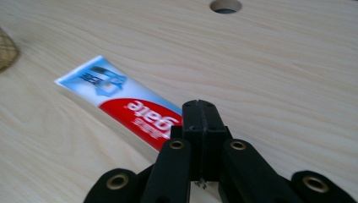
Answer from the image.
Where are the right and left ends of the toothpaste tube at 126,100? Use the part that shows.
174,133 and 69,62
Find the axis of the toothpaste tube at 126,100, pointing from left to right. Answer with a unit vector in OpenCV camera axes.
(0.76, 0.42, -0.50)
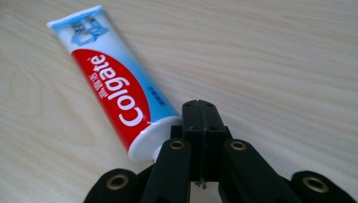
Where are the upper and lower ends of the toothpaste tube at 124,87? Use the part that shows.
76,10 and 165,152
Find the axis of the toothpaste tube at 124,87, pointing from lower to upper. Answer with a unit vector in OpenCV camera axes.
(-0.55, -0.68, 0.49)
